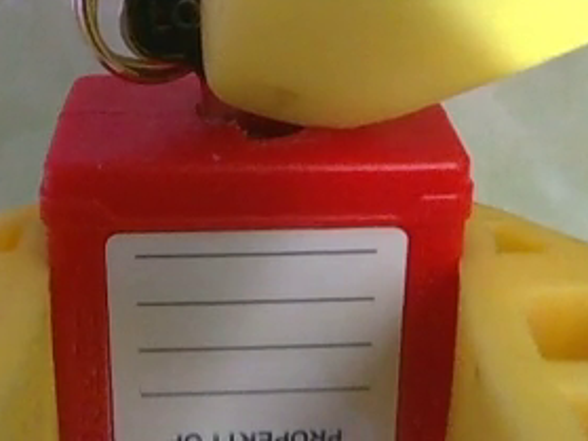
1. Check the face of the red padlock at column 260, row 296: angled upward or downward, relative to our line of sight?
down
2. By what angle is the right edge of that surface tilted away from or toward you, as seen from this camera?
away by 4°
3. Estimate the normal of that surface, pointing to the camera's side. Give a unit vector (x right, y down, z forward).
x=0.09, y=0.53, z=-0.84
